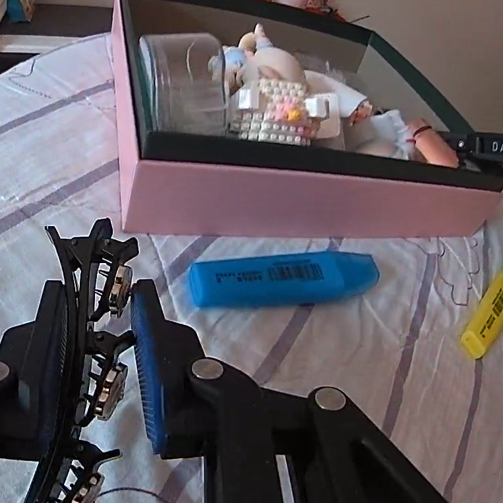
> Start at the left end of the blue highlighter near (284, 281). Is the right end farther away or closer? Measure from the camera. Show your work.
Ends: right (378, 270); left (189, 288)
Axis, left to right (right, down, forward): [0.91, -0.04, 0.40]
Result: Farther away
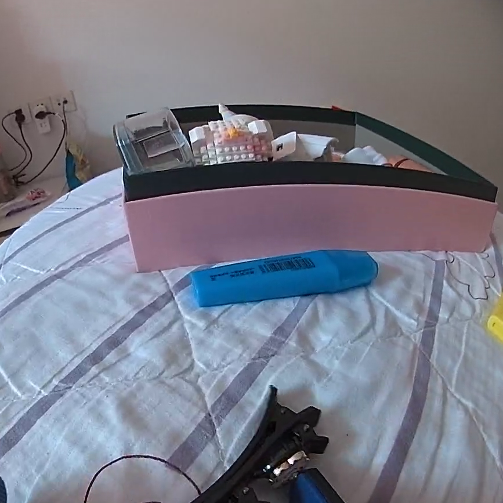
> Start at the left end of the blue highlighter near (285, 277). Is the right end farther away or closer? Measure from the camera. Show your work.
Ends: right (378, 265); left (192, 292)
Axis, left to right (right, down, forward): [0.96, -0.16, 0.23]
Result: Farther away
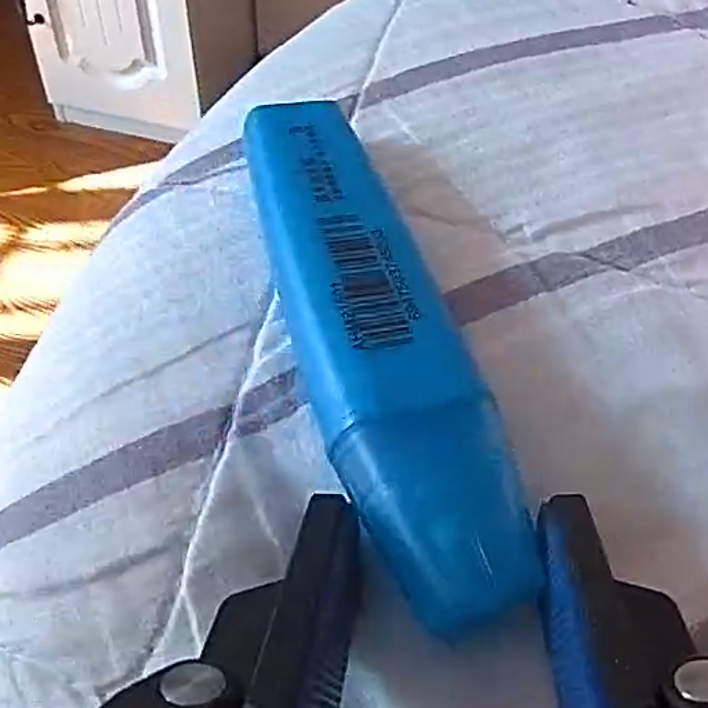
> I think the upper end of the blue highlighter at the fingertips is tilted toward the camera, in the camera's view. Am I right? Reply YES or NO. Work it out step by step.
Ends: upper (278, 98); lower (493, 621)
Axis, lower to upper (right, down, forward): [-0.29, -0.76, 0.58]
Result: NO
